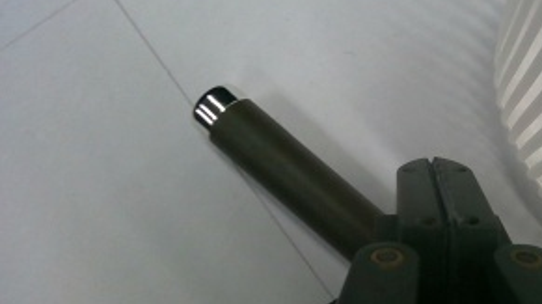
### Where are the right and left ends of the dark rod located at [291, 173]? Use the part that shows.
[373, 242] and [201, 97]

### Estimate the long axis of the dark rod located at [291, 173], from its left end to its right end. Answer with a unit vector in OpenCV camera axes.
(0.71, 0.62, -0.33)

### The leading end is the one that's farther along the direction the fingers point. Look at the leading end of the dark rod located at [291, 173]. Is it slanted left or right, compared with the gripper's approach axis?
left

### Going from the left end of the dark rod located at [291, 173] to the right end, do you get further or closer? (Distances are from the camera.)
closer

